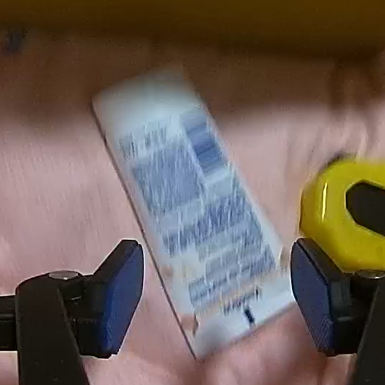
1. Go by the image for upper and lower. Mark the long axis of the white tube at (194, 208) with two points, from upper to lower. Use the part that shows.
(143, 75) and (247, 339)
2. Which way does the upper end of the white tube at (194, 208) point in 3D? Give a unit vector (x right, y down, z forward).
(-0.36, -0.92, -0.18)
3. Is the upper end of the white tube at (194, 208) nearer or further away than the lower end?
nearer
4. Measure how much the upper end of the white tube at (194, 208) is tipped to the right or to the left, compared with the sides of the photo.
22 degrees left
